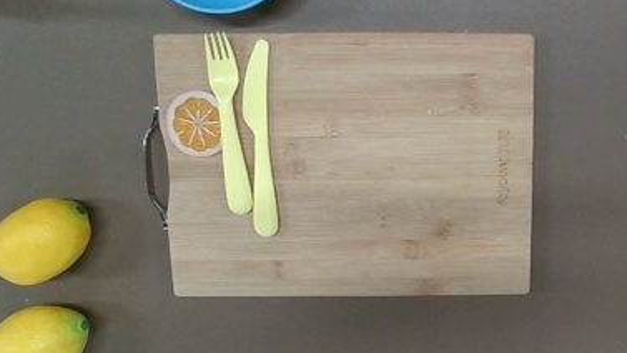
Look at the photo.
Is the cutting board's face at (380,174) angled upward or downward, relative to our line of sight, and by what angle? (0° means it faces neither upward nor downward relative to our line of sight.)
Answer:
down by 11 deg
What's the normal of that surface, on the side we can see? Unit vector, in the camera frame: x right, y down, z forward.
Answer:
[-0.19, 0.19, -0.96]
